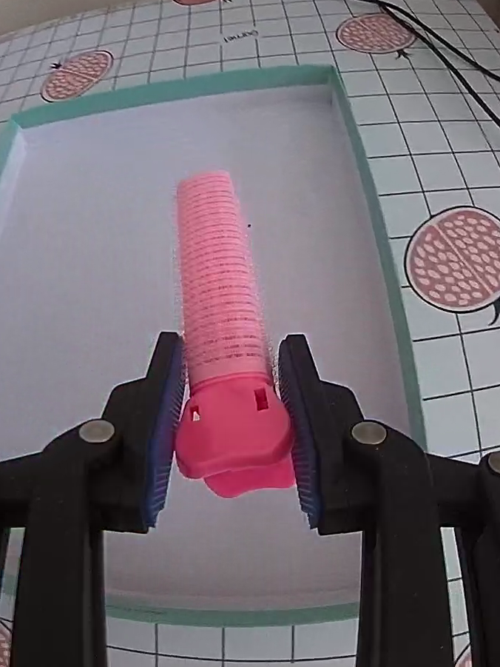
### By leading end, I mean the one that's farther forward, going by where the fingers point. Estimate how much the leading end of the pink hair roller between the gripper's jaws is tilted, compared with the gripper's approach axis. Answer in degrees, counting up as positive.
26

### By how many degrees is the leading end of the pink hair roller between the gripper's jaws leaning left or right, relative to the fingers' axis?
Left by 7 degrees

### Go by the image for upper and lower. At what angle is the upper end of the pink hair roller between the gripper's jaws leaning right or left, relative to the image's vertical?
Left by 8 degrees

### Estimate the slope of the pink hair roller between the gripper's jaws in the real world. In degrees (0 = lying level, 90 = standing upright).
13 degrees

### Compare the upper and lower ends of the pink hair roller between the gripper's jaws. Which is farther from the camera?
Upper

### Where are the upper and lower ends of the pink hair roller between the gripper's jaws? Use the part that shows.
column 202, row 173 and column 245, row 495

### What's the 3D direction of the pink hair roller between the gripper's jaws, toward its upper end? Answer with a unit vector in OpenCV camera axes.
(-0.15, -0.81, 0.57)

